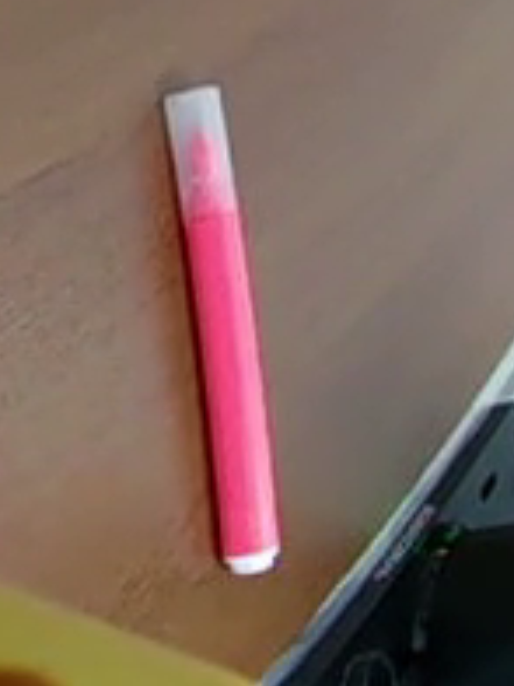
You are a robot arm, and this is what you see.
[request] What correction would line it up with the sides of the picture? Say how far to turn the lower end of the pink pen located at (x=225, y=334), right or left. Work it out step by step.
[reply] Ends: lower (x=250, y=576); upper (x=188, y=88)
Result: Turn it left by 7 deg
